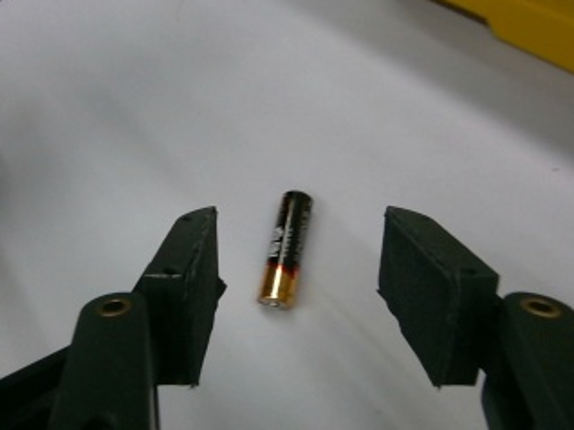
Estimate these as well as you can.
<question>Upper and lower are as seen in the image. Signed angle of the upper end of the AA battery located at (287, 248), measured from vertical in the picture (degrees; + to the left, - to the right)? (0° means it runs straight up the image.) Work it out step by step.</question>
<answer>Ends: upper (299, 191); lower (275, 307)
Result: -12</answer>
